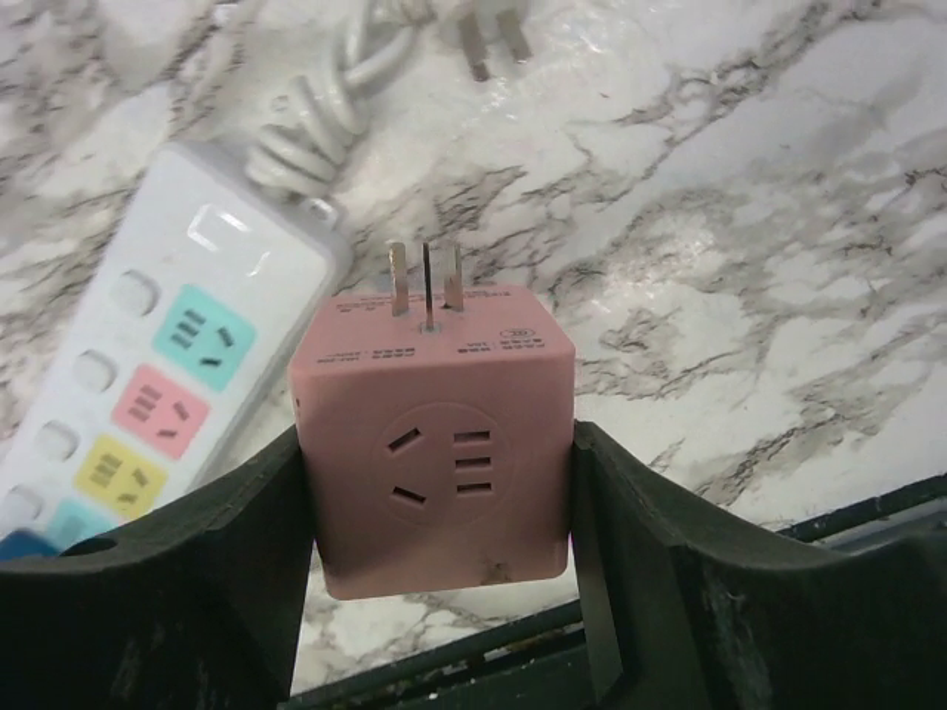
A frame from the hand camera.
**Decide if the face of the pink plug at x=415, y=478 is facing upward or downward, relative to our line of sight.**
downward

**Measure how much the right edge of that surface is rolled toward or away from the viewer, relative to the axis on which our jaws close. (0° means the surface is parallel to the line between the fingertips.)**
away from the viewer by 6 degrees

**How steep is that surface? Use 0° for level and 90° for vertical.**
9 degrees

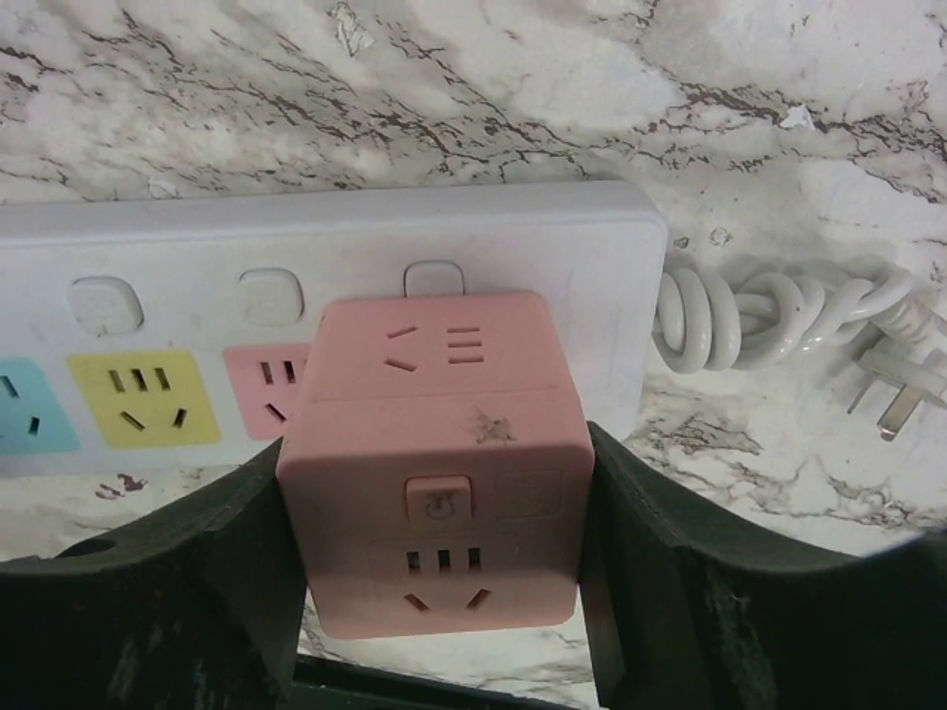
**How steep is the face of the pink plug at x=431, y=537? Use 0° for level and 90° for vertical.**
3 degrees

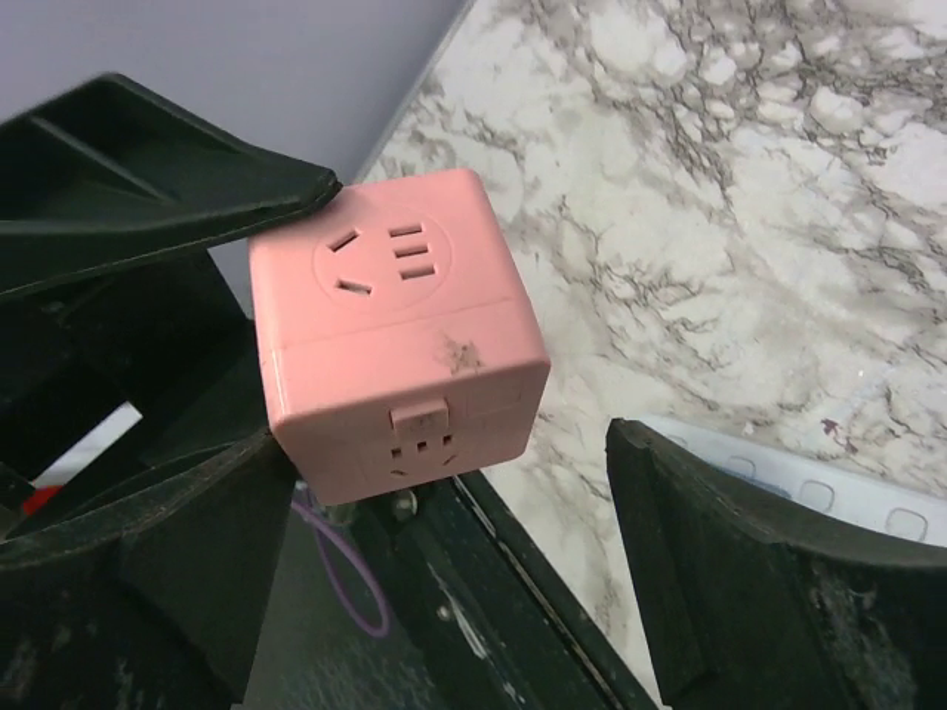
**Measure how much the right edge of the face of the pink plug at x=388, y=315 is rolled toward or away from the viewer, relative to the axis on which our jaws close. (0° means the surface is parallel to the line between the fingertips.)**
away from the viewer by 3 degrees

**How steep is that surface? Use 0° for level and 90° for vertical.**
42 degrees

